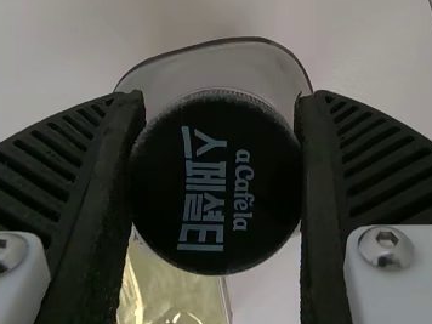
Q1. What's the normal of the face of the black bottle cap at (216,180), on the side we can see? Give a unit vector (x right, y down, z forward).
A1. (-0.04, 0.26, -0.96)

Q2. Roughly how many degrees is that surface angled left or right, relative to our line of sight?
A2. left by 2°

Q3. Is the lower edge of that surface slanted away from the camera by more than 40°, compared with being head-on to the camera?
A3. no

